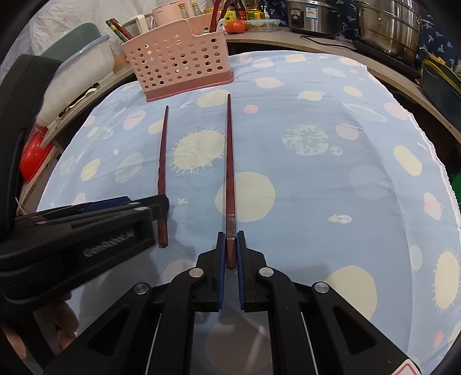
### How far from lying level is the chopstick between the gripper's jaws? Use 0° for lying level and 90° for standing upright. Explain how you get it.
Ends: lower column 231, row 269; upper column 229, row 93
Axis, upper to lower (right, down, forward): x=0.01, y=0.81, z=-0.58
Up: x=-0.20, y=-0.54, z=-0.82
Result: 2 degrees

